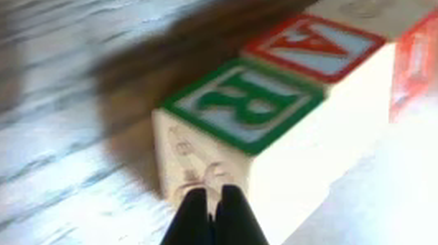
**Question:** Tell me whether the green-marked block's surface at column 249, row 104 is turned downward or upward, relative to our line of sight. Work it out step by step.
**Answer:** Normal (right, down, forward): [-0.06, -0.77, -0.64]
Result: Upward.

